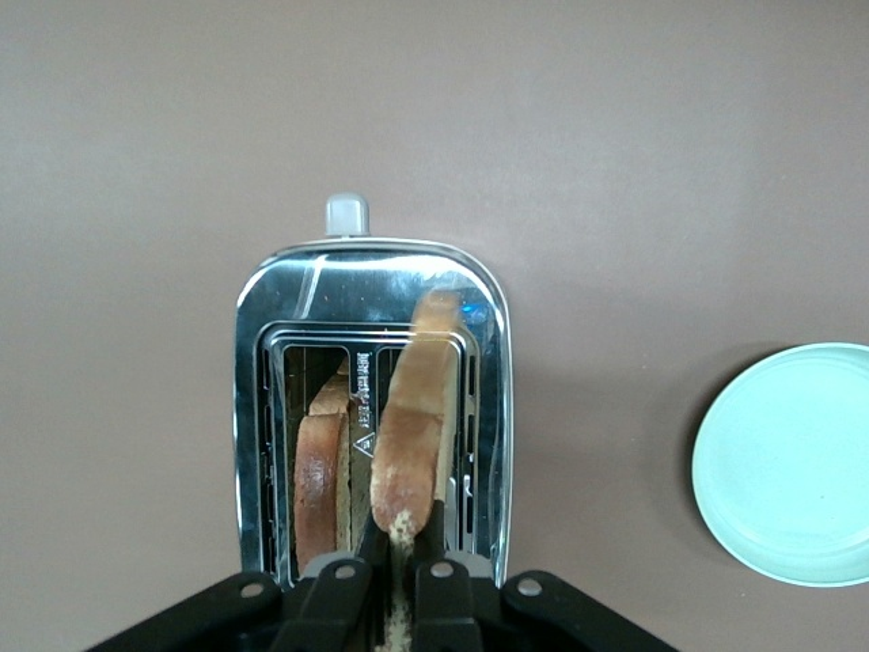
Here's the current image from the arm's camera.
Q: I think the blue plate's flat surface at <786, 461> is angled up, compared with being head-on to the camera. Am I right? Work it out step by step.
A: Normal (right, down, forward): (-0.11, 0.12, -0.99)
Result: no
